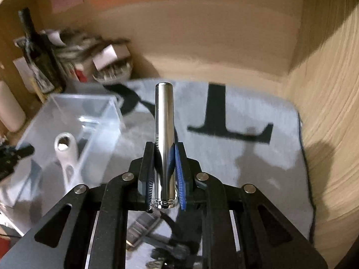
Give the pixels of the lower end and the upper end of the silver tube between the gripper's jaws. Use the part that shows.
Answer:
<164, 208> and <165, 82>
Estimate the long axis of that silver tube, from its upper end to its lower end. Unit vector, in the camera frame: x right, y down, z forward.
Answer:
x=0.03, y=0.97, z=-0.25
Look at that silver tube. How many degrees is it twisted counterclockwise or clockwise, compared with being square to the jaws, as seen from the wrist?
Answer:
0 deg
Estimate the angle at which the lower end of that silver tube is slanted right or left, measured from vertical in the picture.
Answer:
0 deg
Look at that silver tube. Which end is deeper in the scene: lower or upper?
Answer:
upper
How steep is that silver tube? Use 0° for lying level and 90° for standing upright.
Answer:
21 deg
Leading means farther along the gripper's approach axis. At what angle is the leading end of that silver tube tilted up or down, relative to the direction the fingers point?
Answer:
up by 51 deg
